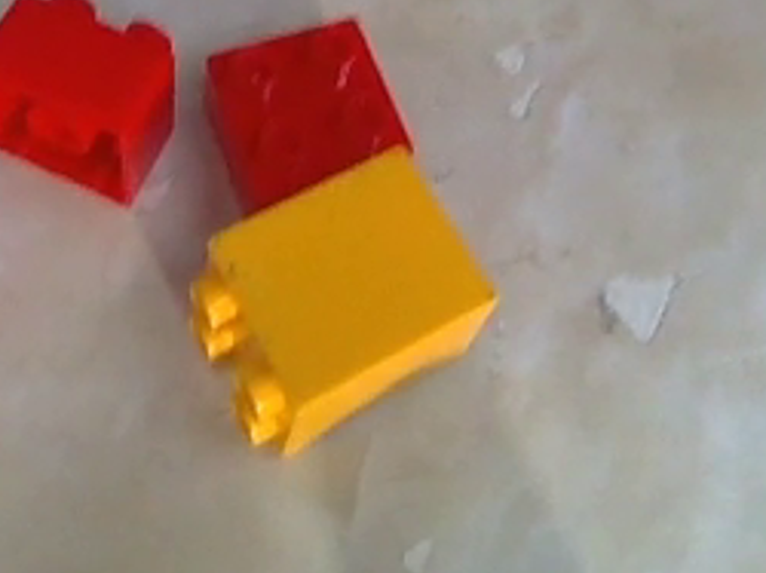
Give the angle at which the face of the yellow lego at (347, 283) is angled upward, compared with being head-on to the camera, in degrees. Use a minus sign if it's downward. 20
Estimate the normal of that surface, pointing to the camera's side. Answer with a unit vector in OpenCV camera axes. (0.12, -0.34, -0.93)
